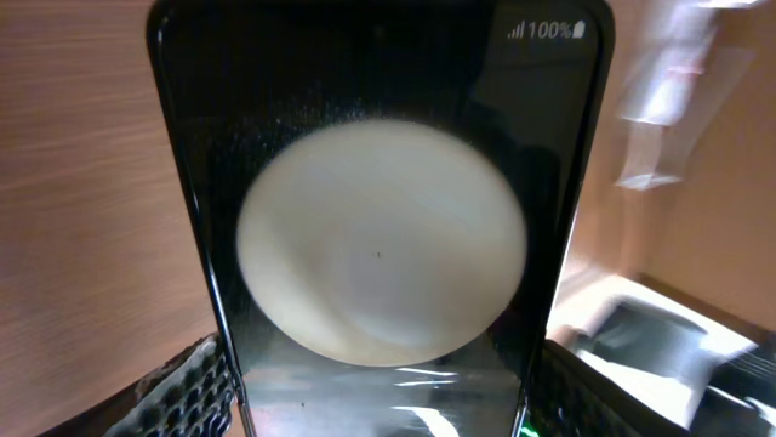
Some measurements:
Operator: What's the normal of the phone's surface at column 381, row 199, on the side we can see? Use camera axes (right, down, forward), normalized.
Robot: (-0.01, 0.42, -0.91)
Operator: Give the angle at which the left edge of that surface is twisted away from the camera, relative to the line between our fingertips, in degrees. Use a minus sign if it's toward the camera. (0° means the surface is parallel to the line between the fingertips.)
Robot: 0
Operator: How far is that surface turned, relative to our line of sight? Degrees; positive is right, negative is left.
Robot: -2
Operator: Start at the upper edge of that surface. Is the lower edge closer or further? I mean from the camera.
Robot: further
